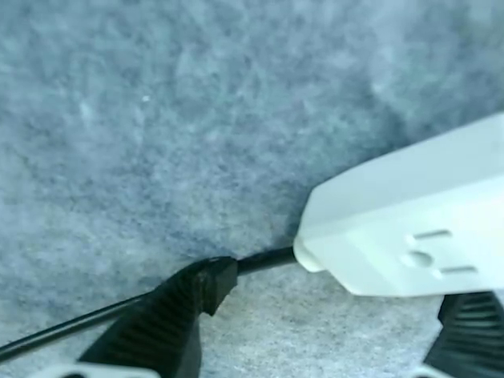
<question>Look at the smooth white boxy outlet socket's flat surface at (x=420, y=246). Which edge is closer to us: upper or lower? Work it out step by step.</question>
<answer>Normal (right, down, forward): x=-0.30, y=0.69, z=-0.66
Result: upper</answer>
